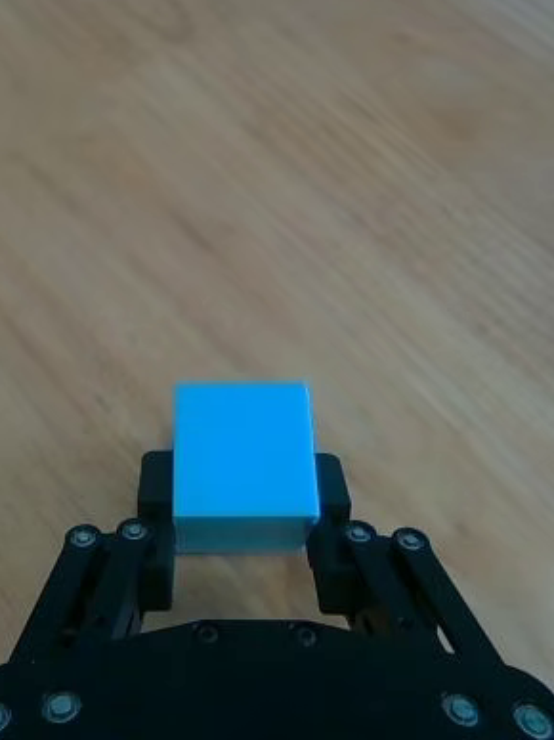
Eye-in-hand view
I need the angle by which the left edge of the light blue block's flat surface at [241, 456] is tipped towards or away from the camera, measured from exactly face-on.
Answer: 3 degrees towards the camera
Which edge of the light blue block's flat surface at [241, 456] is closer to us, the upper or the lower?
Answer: The lower edge
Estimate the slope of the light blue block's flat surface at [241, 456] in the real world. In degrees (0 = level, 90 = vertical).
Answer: 10 degrees
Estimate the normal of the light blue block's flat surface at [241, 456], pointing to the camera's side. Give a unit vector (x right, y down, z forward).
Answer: [0.08, -0.52, -0.85]
